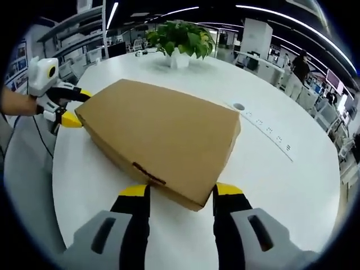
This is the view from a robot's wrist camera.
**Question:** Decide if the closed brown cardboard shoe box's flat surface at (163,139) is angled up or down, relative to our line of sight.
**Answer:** Up.

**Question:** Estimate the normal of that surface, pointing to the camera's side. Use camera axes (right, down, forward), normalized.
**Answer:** x=0.01, y=-0.65, z=-0.76

